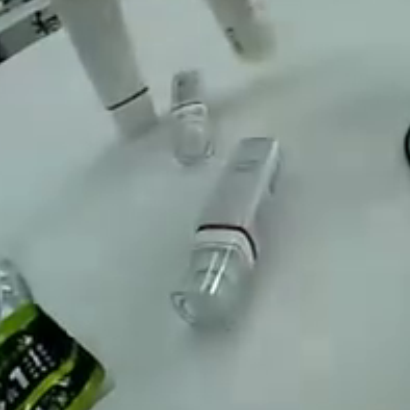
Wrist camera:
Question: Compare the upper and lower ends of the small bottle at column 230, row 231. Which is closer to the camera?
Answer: The lower end.

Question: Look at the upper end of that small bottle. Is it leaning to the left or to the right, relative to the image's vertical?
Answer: To the right.

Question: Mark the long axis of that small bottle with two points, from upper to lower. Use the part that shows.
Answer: column 261, row 135 and column 202, row 328

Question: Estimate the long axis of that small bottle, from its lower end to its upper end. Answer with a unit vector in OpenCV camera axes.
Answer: [0.26, -0.73, 0.64]

